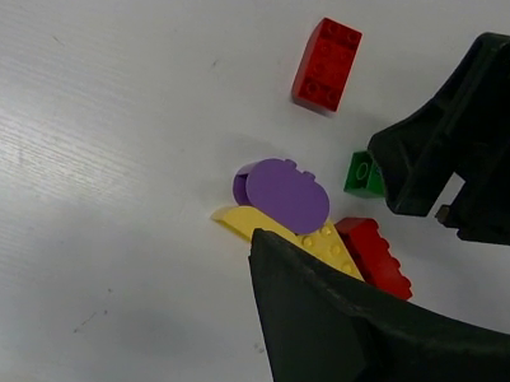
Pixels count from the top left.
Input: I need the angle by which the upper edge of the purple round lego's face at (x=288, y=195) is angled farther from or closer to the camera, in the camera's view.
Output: 1 degree farther.
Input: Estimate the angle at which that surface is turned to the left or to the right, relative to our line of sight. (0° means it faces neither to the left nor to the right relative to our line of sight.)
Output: 24 degrees right.
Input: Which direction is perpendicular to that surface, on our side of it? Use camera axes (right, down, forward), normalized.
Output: x=0.34, y=-0.03, z=-0.94
